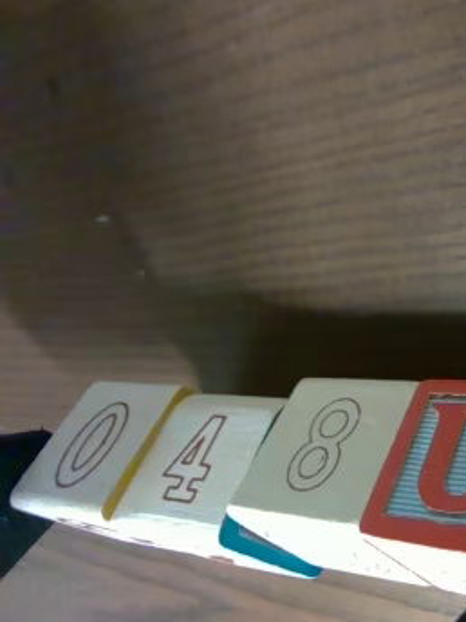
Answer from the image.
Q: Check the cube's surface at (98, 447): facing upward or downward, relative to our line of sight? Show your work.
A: Normal (right, down, forward): x=-0.63, y=-0.52, z=-0.58
Result: Up.
